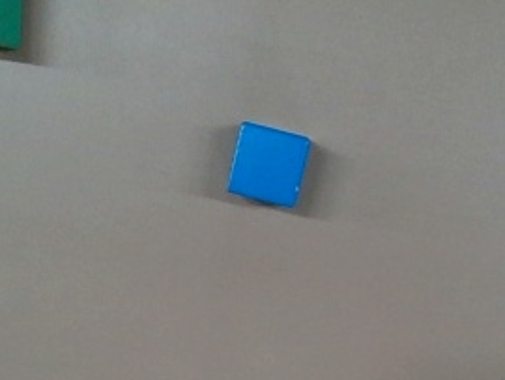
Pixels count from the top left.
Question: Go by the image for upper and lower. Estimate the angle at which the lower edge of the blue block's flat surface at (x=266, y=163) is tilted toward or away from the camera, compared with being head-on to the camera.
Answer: 0 degrees.

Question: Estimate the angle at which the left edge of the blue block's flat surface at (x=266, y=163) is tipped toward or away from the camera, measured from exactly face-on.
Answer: 4 degrees away from the camera.

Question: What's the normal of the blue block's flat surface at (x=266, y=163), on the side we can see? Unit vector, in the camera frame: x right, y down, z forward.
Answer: (-0.09, 0.04, -1.00)

